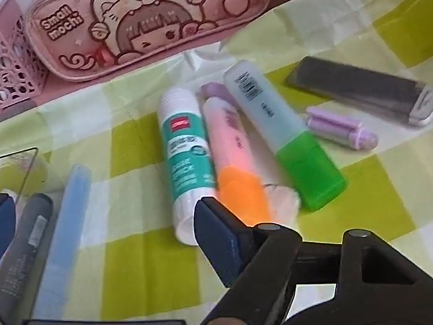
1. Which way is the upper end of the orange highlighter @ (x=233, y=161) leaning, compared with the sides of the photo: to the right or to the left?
to the left
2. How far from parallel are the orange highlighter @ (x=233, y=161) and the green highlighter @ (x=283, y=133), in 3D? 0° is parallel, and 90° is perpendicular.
19°
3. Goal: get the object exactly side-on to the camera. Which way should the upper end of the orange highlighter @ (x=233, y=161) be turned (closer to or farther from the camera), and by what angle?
turn it 52° closer to the camera
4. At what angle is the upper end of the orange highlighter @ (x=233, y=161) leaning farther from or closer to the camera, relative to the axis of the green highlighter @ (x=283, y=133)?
15° farther from the camera
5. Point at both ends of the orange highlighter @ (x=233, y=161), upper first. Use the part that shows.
(x=214, y=95) and (x=250, y=227)
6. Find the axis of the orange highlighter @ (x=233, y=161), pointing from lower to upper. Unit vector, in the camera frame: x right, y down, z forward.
[-0.14, -0.61, 0.78]
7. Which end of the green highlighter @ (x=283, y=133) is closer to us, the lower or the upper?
the lower end
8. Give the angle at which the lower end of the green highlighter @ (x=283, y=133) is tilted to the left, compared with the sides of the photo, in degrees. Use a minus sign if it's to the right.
-38
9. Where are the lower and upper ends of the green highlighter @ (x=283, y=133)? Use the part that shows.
(x=333, y=199) and (x=230, y=68)
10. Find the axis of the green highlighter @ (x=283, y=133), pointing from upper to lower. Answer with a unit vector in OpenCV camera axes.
[0.41, 0.69, -0.60]
